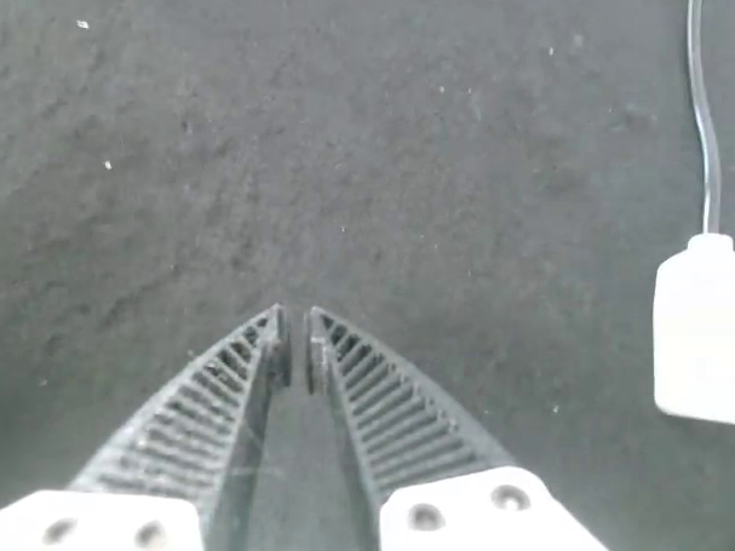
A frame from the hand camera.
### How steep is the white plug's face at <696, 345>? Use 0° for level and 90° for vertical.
37 deg

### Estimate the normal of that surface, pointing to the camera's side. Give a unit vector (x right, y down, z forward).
[-0.55, -0.16, -0.82]

